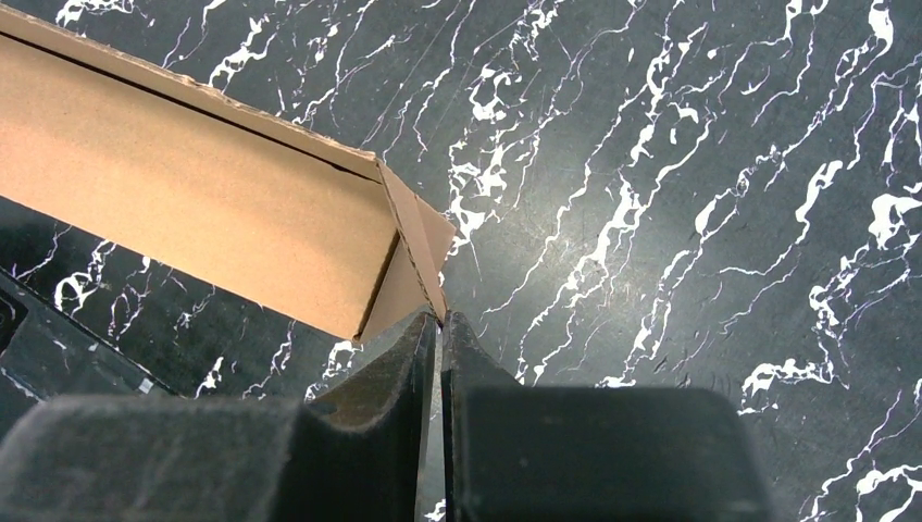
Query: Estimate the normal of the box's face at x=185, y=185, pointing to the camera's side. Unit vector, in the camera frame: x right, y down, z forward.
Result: (-0.09, 0.06, -0.99)
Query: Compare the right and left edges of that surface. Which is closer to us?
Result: right
